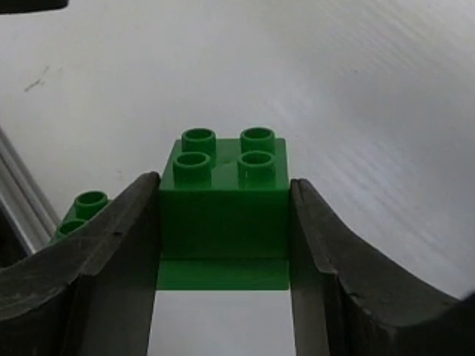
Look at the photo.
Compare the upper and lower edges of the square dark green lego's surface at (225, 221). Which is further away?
Lower
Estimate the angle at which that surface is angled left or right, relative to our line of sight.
Left by 4°
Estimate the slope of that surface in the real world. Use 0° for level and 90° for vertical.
38°
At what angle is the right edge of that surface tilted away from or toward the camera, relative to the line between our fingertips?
Toward by 1°
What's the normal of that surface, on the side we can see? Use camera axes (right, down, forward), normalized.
(-0.05, 0.39, -0.92)
